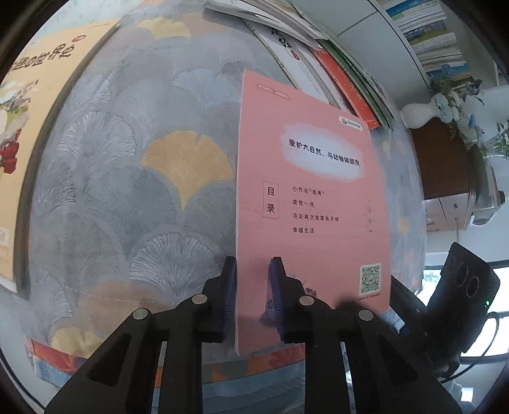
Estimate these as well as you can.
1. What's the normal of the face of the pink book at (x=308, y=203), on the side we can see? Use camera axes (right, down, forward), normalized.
x=0.34, y=-0.20, z=-0.92
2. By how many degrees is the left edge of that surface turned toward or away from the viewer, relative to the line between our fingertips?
toward by 19 degrees
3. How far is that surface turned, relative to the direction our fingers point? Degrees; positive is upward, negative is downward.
26
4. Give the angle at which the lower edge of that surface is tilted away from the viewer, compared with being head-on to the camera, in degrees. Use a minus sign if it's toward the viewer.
-15
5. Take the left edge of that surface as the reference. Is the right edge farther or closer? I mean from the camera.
farther
